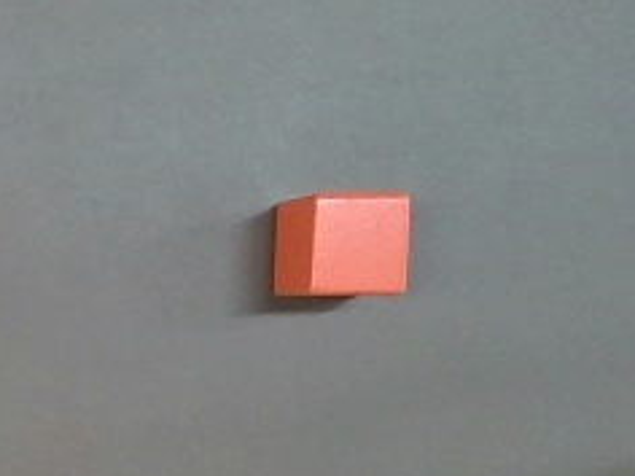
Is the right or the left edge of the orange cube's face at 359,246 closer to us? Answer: the left edge
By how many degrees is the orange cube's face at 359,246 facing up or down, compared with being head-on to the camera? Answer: up by 3°
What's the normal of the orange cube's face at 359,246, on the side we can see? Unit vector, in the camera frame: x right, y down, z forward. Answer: (0.38, -0.06, -0.92)
